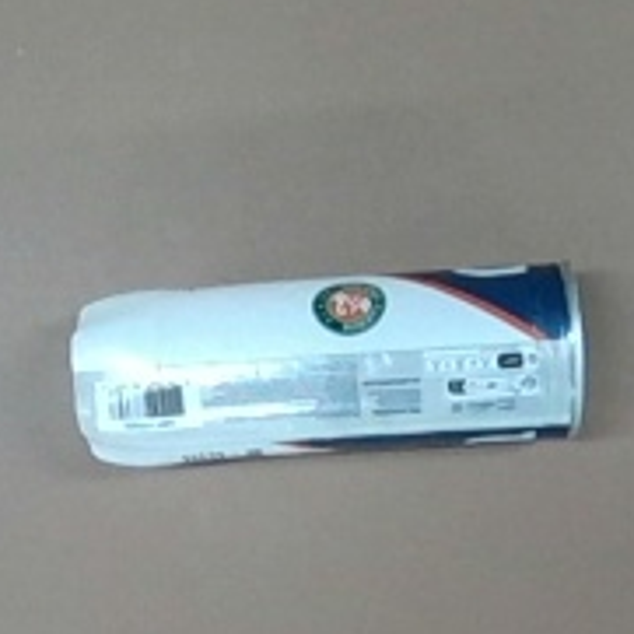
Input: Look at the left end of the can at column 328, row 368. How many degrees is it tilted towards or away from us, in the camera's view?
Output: away by 4°
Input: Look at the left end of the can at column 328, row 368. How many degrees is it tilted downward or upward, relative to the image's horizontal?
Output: down by 3°
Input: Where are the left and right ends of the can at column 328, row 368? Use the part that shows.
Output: column 75, row 383 and column 583, row 354
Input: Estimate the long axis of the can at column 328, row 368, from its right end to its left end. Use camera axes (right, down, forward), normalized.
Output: (-1.00, 0.06, 0.07)
